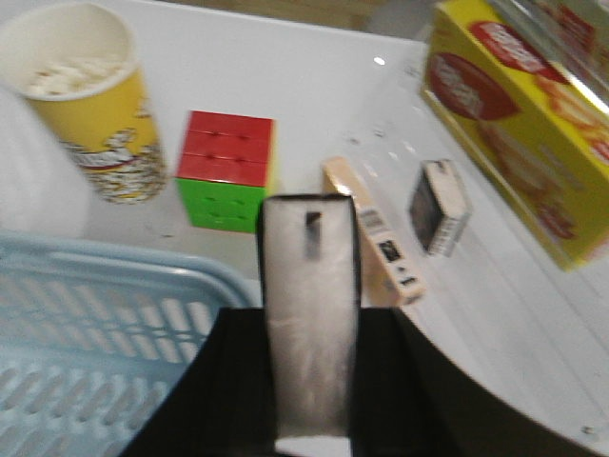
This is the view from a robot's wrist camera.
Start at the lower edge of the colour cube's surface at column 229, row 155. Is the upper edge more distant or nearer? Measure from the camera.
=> More distant.
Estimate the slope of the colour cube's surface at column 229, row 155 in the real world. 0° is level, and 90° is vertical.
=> 1°.
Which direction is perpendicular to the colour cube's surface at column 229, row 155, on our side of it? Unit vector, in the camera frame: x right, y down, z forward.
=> [0.06, -0.50, -0.86]
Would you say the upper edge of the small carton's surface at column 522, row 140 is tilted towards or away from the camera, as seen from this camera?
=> Towards.
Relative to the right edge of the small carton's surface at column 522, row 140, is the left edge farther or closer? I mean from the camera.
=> Farther.
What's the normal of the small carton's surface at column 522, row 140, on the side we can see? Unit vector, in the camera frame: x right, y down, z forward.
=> [-0.90, 0.36, -0.23]
